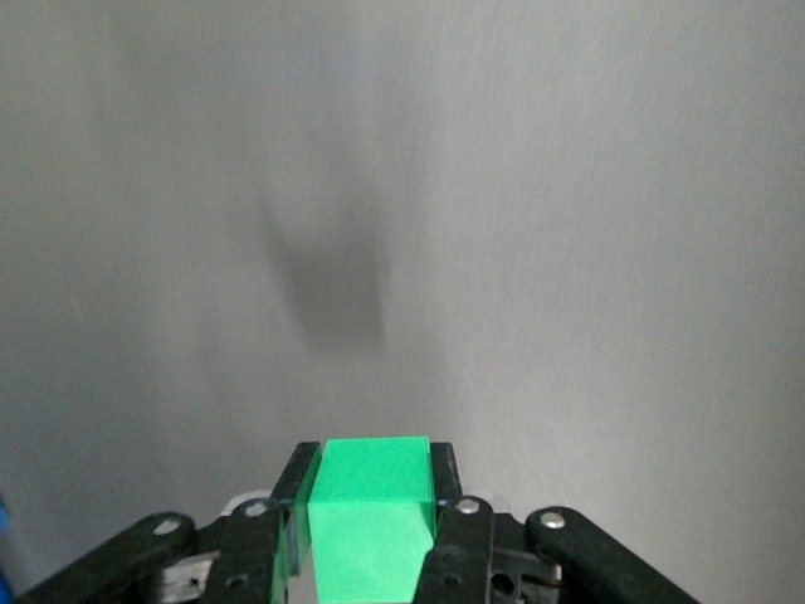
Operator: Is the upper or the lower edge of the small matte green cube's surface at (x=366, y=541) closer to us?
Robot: the upper edge
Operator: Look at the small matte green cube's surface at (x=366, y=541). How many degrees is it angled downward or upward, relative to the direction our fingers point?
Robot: 4° downward
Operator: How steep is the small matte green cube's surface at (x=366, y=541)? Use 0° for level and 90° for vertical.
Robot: 7°
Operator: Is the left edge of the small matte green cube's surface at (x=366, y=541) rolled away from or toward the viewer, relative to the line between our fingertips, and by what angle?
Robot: 1° away from the viewer
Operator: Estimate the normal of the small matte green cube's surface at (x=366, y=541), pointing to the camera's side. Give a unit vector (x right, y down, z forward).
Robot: (-0.02, 0.14, -0.99)
